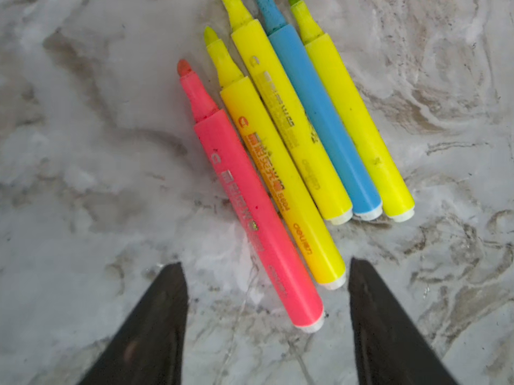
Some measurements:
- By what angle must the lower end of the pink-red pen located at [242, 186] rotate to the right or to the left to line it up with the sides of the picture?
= Turn it left by 27°.
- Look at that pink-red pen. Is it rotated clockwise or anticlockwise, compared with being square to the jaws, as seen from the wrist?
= Anticlockwise.
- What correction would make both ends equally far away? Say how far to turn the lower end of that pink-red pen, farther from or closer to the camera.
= Turn it closer to the camera by 13°.
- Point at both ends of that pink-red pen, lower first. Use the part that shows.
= [316, 330] and [178, 61]
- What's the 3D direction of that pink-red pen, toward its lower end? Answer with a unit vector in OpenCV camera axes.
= x=0.49, y=0.84, z=0.23
